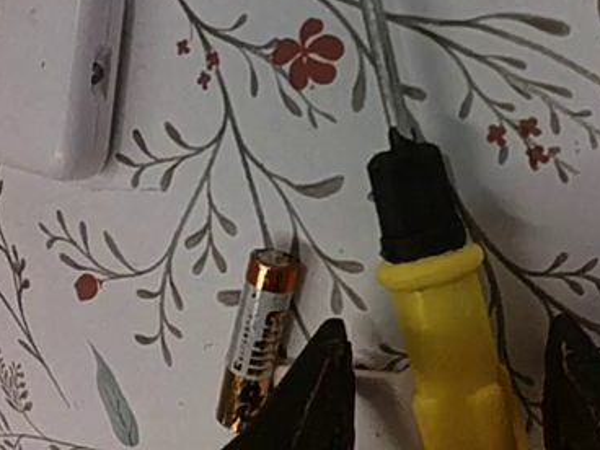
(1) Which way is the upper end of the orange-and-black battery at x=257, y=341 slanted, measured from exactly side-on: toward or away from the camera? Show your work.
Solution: Ends: upper x=281, y=250; lower x=235, y=433
Axis, lower to upper (right, down, forward): [0.27, -0.93, -0.26]
Result: Toward the camera
